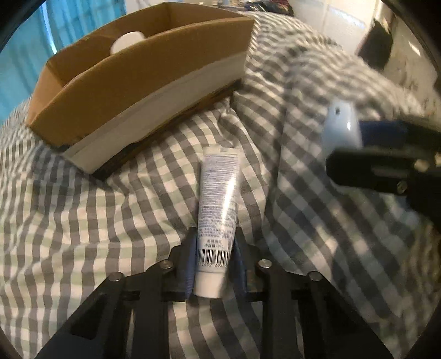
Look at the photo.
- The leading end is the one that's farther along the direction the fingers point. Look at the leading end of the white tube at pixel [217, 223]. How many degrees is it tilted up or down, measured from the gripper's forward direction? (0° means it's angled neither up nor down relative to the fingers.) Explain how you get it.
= Ends: upper [224, 147]; lower [209, 297]
Axis, lower to upper (right, down, forward): x=0.08, y=-0.87, z=0.49
Fingers: x=-0.05, y=-0.21, z=0.98
Result: Up by 49°.
